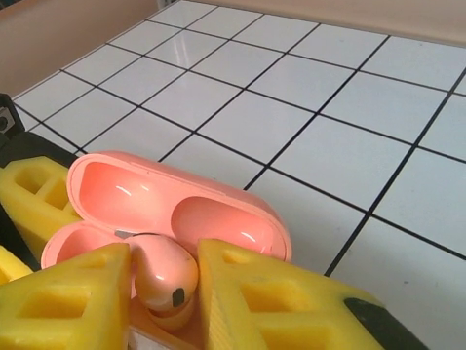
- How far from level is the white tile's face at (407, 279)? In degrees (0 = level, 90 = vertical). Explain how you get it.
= Normal (right, down, forward): (-0.08, -0.68, -0.73)
Up: (-0.08, -0.68, -0.73)
Result: 0 deg
